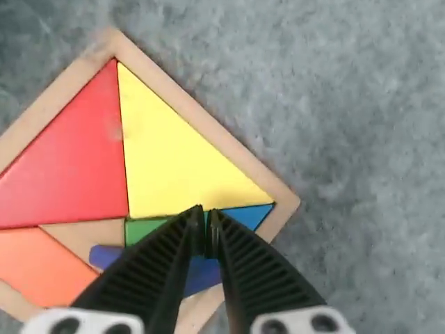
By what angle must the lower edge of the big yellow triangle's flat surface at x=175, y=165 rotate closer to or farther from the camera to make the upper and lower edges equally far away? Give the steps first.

Normal (right, down, forward): [0.23, 0.04, -0.97]
Result: Turn it closer to the camera by 2°

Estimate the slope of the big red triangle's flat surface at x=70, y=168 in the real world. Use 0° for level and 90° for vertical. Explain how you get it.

Normal (right, down, forward): [0.19, 0.03, -0.98]
Up: [0.22, 0.05, -0.97]
Result: 2°

